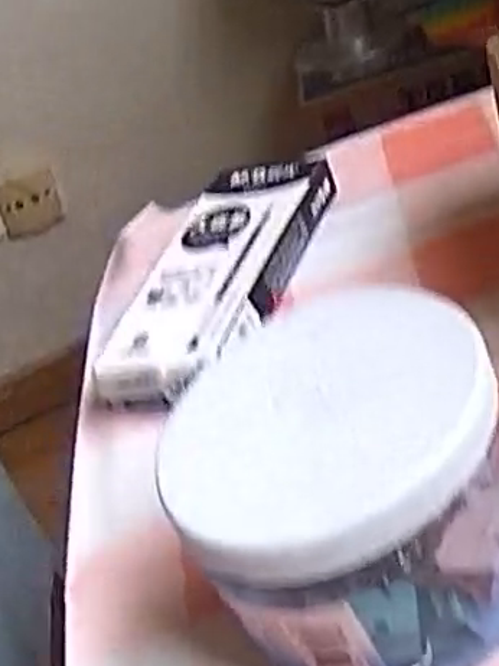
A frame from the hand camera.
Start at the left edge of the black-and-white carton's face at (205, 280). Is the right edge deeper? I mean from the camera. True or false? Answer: false
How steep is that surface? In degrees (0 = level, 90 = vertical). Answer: 3°
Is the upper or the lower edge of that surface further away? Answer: upper
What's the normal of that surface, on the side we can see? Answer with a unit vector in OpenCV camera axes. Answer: x=-0.35, y=-0.77, z=-0.53
